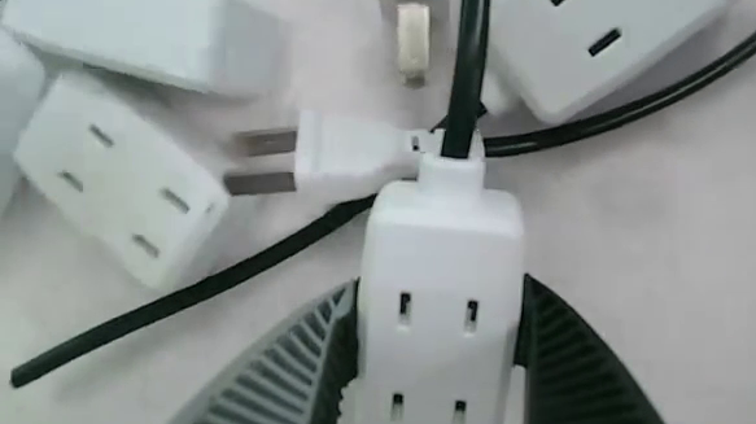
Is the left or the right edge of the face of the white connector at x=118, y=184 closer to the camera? right
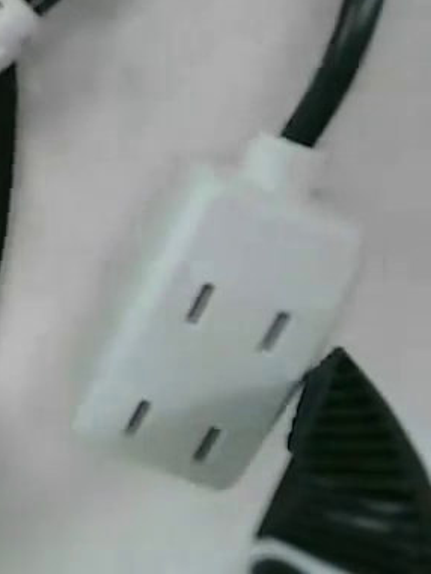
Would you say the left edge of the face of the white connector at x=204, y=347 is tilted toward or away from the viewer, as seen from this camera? toward
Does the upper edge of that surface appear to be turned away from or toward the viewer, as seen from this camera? toward
